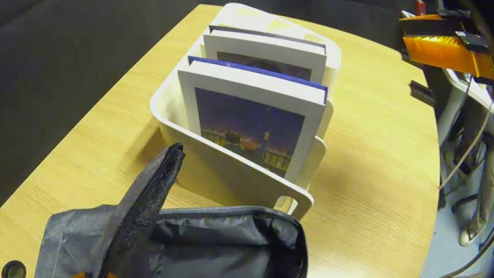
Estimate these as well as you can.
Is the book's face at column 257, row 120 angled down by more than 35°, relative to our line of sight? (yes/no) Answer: yes
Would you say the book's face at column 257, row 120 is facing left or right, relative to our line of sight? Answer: left
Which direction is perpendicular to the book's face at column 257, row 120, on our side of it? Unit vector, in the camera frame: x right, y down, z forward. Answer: x=-0.36, y=0.72, z=-0.60
